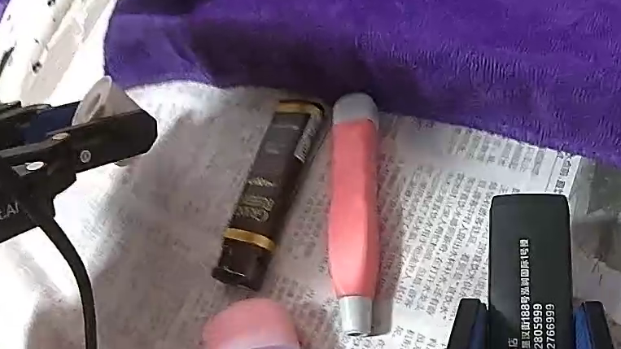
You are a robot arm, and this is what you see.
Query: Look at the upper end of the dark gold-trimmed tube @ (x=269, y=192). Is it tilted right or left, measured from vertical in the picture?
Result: right
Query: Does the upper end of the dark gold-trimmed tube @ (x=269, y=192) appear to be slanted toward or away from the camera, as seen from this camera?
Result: away
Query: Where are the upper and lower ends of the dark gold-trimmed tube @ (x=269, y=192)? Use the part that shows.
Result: (x=307, y=97) and (x=237, y=289)
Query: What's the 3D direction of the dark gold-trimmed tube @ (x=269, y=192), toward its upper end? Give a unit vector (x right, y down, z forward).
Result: (0.33, -0.88, 0.35)
